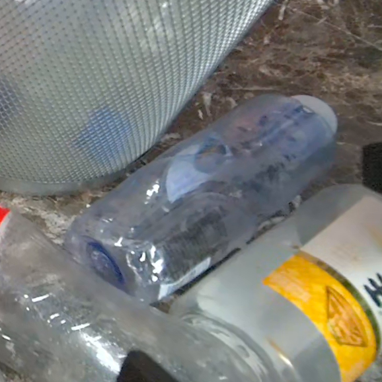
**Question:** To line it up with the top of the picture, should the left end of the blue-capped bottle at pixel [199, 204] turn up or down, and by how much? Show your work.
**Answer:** Ends: left [92, 283]; right [329, 106]
Result: turn it 37 degrees up

